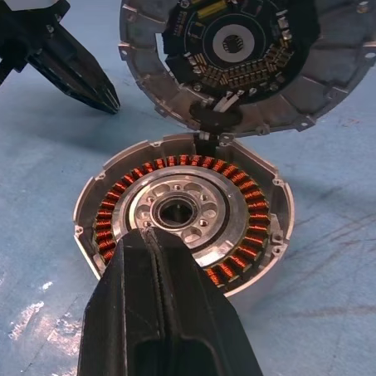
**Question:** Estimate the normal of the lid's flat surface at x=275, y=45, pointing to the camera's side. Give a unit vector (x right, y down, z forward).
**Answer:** (-0.38, 0.67, -0.64)

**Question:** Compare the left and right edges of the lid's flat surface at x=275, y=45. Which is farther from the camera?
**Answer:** left

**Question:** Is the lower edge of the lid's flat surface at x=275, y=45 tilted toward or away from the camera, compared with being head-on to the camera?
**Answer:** away

